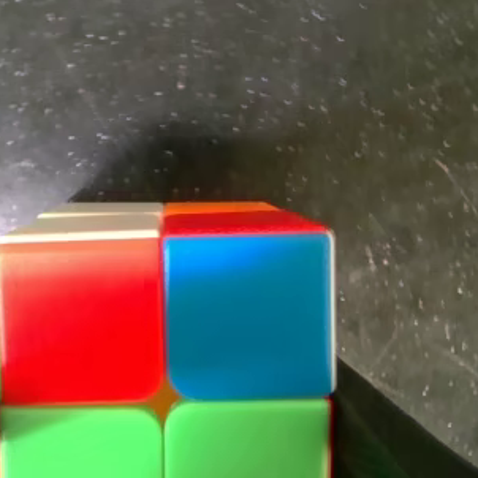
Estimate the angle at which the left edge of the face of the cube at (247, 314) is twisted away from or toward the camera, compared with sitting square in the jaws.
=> 2 degrees toward.
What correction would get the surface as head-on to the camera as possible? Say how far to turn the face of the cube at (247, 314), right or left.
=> Turn it 10 degrees left.
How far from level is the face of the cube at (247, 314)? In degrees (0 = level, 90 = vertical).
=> 2 degrees.
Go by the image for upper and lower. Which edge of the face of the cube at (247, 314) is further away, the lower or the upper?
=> Lower.
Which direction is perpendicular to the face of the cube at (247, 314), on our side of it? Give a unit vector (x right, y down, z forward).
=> x=0.16, y=0.10, z=-0.98
